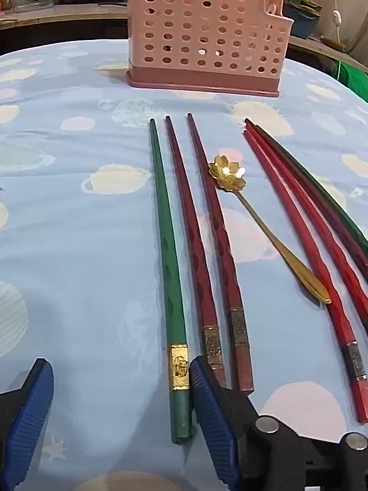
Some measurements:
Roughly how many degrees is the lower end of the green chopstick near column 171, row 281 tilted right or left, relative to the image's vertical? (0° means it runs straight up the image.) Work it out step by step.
Ends: lower column 182, row 443; upper column 150, row 119
Result: 6 degrees right
